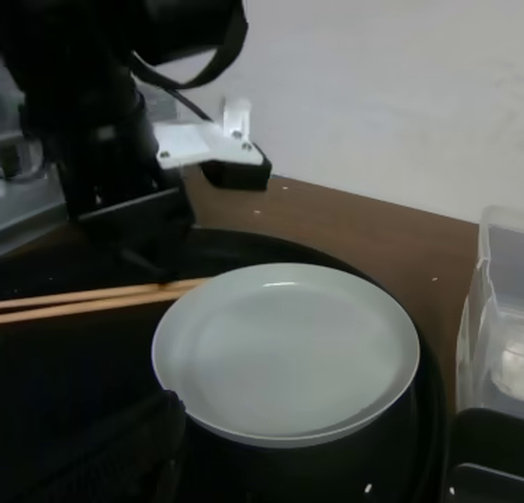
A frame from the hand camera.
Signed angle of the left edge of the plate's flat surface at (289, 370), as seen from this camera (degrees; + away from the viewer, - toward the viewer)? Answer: -2
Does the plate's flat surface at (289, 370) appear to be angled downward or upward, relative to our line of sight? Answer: Up
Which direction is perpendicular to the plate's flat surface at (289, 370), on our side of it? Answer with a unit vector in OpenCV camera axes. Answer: [0.01, -0.85, -0.53]
